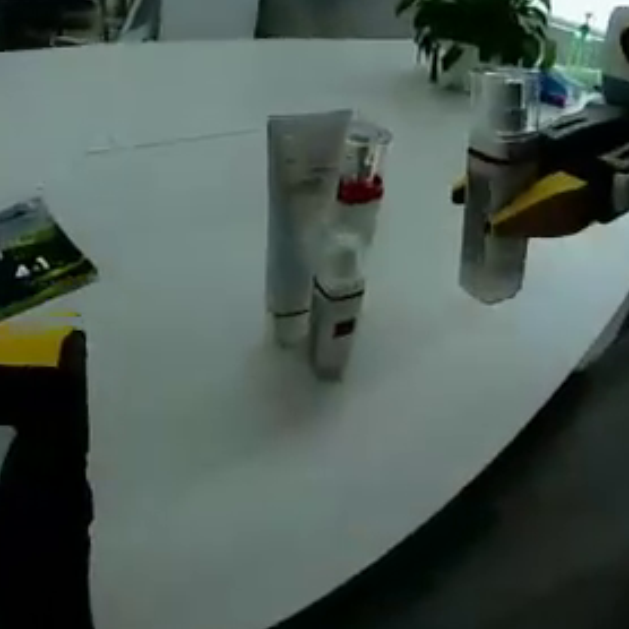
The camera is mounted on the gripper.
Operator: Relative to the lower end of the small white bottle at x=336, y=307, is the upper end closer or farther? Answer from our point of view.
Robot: closer
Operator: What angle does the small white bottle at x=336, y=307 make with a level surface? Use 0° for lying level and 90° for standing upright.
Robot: 86 degrees
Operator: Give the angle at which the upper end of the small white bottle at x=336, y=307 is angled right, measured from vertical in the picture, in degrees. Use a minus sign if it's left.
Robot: 9
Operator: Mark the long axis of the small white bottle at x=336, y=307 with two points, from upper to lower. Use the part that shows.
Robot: x=347, y=234 and x=325, y=379
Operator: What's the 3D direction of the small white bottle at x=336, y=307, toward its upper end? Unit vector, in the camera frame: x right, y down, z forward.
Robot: x=0.10, y=-0.77, z=-0.63
